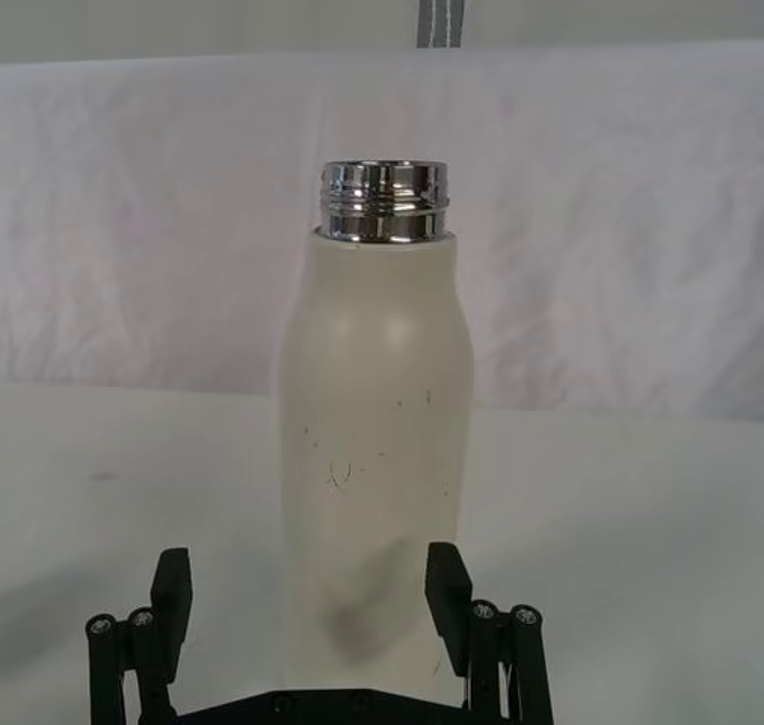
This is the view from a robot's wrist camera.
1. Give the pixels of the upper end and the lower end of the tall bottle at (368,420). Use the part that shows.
(380,161) and (353,693)
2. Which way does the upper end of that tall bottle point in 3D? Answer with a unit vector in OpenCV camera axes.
x=0.05, y=-0.96, z=-0.26
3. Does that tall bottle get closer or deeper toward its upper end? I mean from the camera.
closer
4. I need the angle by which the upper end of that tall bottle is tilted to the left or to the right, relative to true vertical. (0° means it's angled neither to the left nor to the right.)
1° right
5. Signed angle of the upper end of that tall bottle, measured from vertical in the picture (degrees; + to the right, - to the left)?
3
